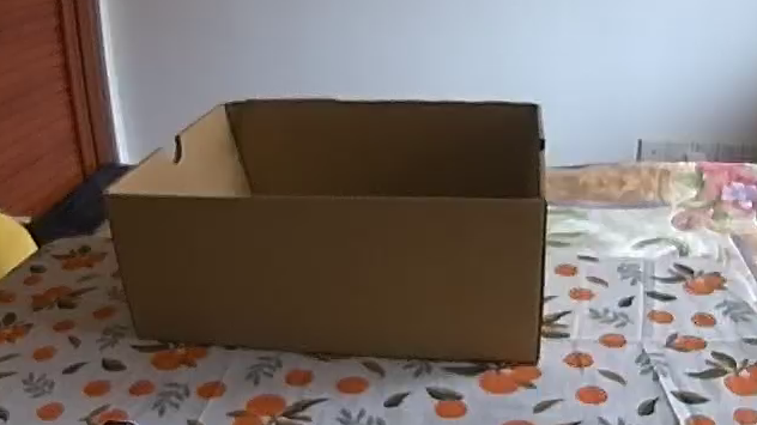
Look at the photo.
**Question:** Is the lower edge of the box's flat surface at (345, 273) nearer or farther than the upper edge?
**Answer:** farther

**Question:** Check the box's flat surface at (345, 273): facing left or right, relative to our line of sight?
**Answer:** left

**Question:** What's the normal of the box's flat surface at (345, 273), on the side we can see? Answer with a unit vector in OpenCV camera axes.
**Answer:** [-0.17, 0.44, -0.88]

